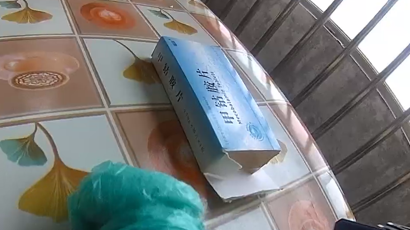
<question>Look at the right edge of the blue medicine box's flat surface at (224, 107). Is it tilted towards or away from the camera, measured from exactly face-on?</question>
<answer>Away</answer>
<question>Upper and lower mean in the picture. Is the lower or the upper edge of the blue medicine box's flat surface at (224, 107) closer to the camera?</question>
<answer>Lower</answer>
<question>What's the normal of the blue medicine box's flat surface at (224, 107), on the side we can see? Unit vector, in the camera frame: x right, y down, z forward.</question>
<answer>x=0.50, y=-0.64, z=-0.59</answer>
